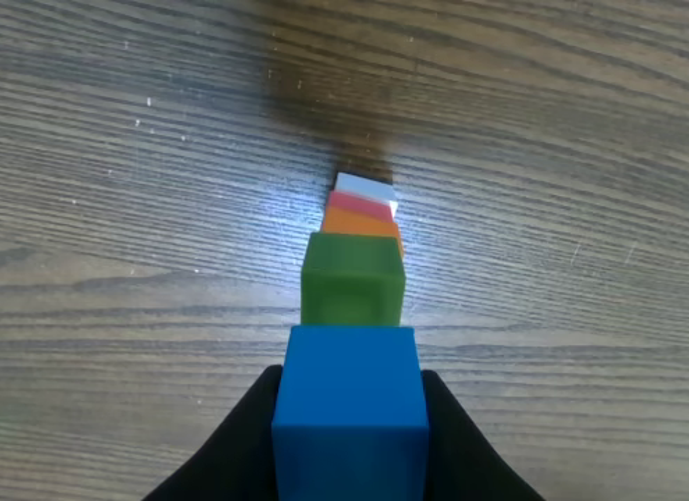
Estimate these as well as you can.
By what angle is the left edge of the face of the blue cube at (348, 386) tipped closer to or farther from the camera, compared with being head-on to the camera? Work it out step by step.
Normal (right, down, forward): (0.02, -0.84, -0.55)
Result: 2 deg closer to the camera

